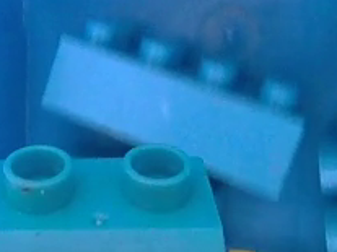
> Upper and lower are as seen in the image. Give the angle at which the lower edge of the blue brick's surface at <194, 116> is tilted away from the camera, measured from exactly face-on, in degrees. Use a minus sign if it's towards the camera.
7
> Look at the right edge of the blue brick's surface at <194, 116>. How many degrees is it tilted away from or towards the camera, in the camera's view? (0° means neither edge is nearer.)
Towards by 7 degrees.
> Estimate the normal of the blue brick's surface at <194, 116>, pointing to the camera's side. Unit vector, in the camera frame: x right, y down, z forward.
x=-0.16, y=0.13, z=-0.98
